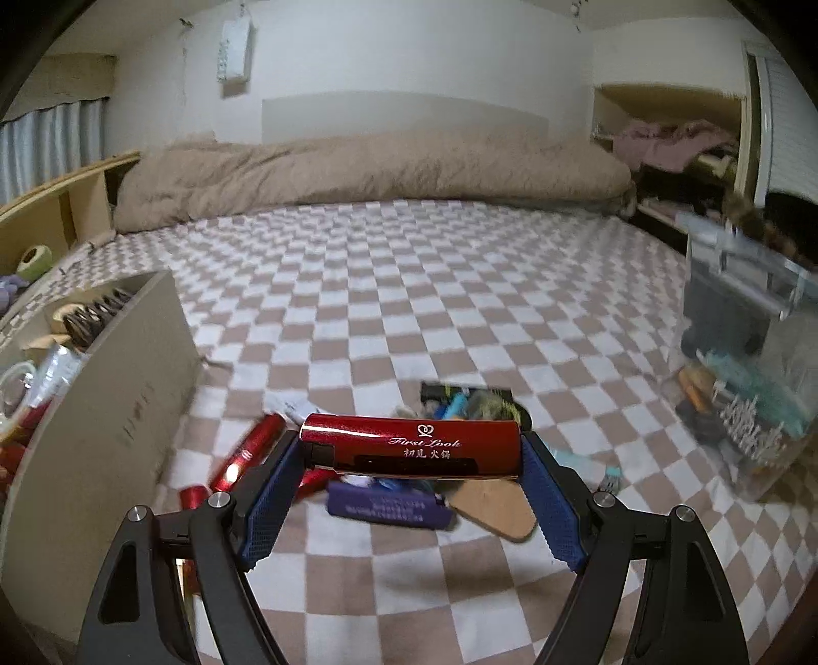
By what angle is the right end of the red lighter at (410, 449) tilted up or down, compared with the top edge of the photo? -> Down by 2°.
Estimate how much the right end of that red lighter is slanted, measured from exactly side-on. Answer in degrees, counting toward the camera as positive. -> 5
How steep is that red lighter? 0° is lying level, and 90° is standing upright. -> 4°.
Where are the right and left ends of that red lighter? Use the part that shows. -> (523, 448) and (298, 442)
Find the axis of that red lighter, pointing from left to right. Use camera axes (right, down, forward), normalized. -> [1.00, 0.00, -0.08]
